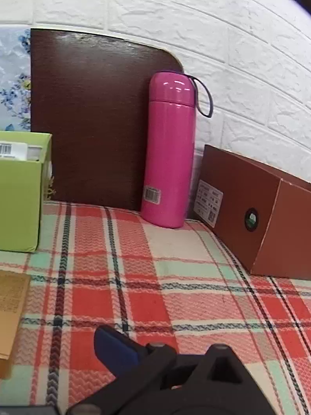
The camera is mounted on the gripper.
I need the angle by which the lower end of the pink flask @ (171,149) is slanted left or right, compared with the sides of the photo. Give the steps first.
Ends: lower (163,227); upper (171,70)
Result: 3 degrees left.
